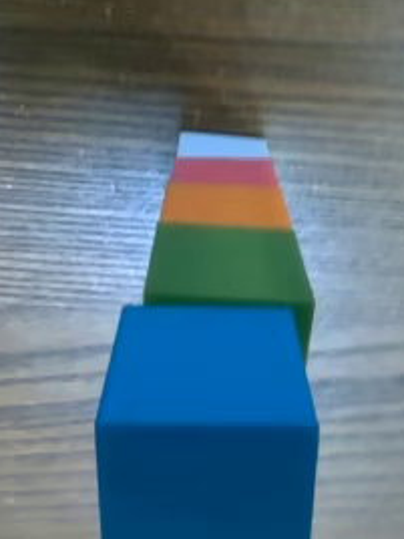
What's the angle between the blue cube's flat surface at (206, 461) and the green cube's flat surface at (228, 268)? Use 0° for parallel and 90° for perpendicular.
82 degrees
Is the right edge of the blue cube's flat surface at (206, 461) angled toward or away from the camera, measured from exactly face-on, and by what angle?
0 degrees
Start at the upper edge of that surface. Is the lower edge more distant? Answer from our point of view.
Yes
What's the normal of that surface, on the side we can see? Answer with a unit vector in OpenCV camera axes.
x=-0.01, y=0.37, z=-0.93
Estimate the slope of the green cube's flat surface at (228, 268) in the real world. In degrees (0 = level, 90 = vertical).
86 degrees
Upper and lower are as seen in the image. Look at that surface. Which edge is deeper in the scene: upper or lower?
The upper edge
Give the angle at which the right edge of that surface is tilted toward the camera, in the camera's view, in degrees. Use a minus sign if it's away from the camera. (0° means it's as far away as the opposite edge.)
-2
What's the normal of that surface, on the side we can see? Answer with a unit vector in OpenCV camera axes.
x=0.00, y=-0.87, z=-0.50
